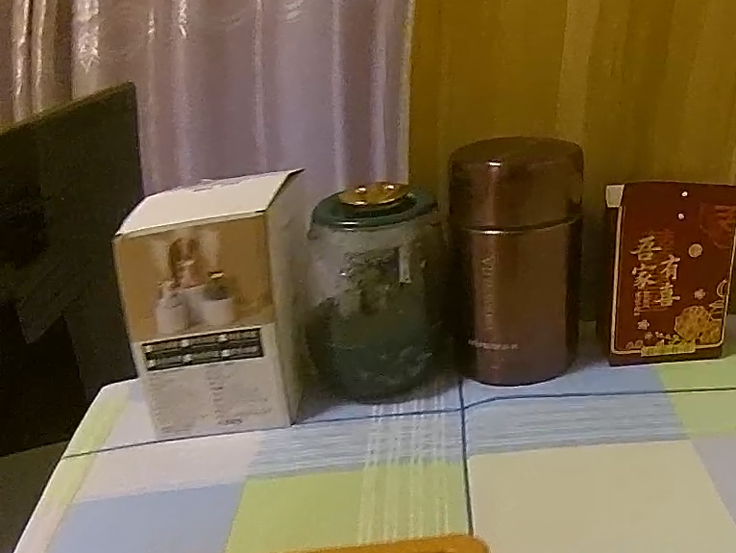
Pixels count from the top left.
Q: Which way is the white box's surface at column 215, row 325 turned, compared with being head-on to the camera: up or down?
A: down
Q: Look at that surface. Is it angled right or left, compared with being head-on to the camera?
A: left
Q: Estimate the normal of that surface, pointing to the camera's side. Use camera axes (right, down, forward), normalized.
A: x=-0.11, y=0.36, z=-0.93
